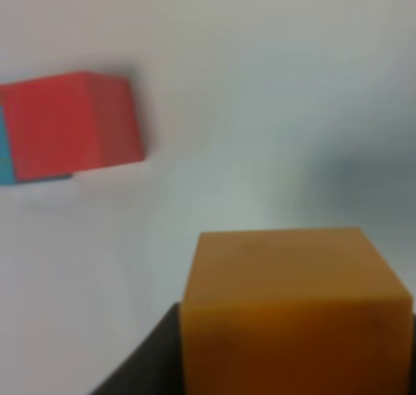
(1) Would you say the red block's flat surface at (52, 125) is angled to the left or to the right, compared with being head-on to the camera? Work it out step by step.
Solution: Normal (right, down, forward): x=-0.28, y=0.12, z=-0.95
Result: To the left
